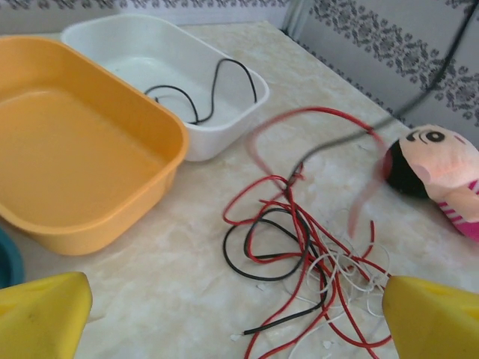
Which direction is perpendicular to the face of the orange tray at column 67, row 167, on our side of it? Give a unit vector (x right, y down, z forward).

x=0.24, y=-0.62, z=-0.74

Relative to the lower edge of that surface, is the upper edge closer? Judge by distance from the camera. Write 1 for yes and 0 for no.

0

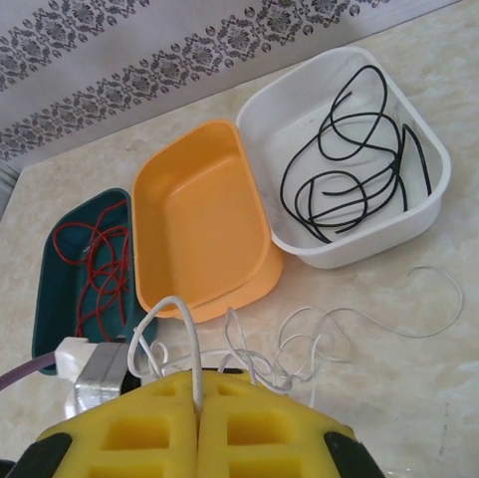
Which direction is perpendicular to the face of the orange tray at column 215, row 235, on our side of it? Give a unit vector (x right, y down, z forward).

x=-0.45, y=-0.45, z=-0.77

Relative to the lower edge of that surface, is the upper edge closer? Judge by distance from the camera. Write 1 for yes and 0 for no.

0

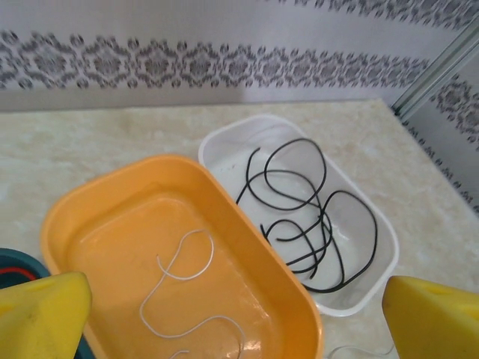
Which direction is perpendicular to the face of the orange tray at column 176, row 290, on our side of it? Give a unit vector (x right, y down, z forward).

x=0.29, y=-0.54, z=-0.79

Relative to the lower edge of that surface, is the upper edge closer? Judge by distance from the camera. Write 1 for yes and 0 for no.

0

